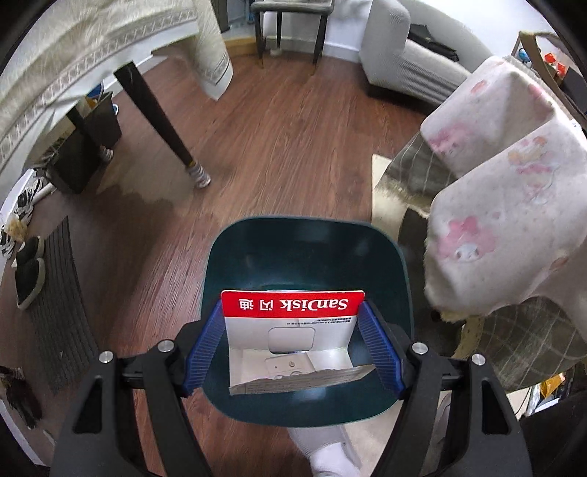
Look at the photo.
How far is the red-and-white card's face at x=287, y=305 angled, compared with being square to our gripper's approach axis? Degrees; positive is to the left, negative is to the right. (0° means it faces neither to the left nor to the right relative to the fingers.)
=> -3
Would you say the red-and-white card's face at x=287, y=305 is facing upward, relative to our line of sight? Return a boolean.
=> False
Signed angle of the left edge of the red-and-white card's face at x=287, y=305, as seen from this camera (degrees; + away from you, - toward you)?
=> -4
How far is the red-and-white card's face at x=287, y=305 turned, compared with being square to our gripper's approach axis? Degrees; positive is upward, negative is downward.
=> -7
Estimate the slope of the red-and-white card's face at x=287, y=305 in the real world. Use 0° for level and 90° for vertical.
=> 47 degrees
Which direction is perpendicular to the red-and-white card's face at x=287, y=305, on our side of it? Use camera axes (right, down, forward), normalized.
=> [0.07, 0.36, -0.93]
